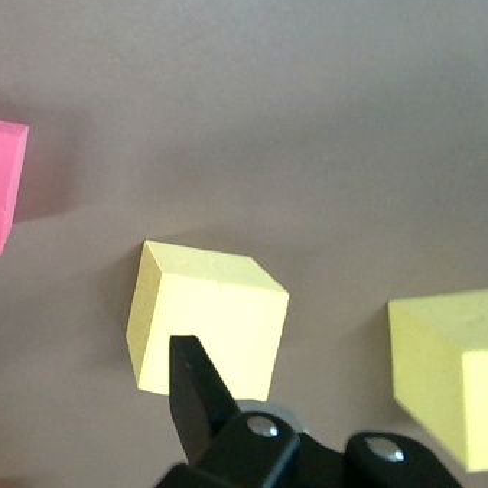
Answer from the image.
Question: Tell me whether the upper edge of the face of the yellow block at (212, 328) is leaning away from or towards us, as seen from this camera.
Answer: Towards us.

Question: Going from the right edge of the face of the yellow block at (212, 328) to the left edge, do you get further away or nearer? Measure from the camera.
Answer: Nearer.

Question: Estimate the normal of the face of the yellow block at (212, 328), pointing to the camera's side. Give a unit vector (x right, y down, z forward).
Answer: (0.27, 0.28, -0.92)

